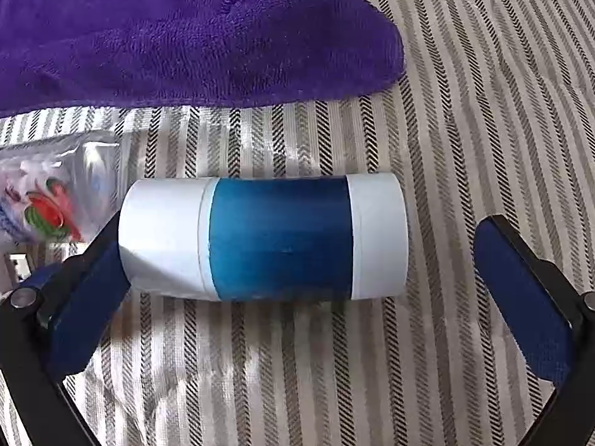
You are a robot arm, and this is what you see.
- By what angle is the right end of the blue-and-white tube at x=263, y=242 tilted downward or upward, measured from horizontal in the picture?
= 3° up
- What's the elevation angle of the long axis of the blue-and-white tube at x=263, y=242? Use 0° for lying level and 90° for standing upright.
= 1°
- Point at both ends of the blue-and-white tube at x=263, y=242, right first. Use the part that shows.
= x=407, y=228 and x=119, y=243
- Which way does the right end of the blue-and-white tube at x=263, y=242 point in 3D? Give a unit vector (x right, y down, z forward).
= [1.00, -0.08, -0.04]
